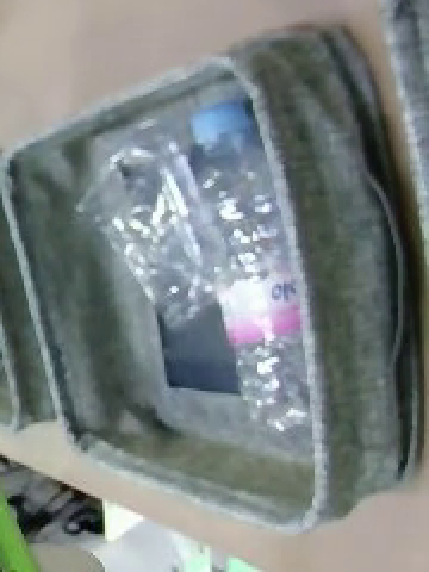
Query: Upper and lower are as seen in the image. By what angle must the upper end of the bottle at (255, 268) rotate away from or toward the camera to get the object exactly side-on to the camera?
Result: turn it 3 degrees toward the camera
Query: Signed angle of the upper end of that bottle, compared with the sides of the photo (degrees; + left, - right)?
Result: 12
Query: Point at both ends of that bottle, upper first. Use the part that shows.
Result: (213, 104) and (282, 434)
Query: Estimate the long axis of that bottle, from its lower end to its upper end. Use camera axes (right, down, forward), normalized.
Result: (-0.22, -0.98, 0.05)
